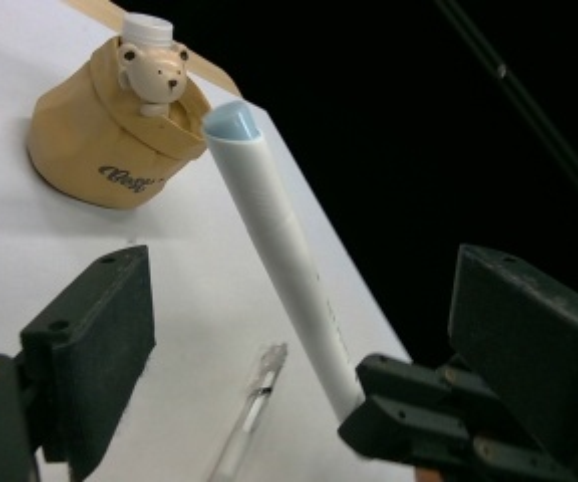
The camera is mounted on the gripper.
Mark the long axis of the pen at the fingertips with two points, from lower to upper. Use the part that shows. (353,416) and (222,104)
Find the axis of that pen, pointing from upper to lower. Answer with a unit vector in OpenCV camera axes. x=0.31, y=0.76, z=0.57
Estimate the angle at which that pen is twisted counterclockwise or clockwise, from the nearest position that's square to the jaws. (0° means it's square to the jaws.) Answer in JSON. {"direction": "CCW", "degrees": 21}
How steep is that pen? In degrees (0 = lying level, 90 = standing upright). 23°.
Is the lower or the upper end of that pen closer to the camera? The upper end.
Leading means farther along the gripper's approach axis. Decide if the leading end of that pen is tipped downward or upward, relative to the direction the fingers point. Down.
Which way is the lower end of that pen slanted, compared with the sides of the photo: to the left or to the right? Right.
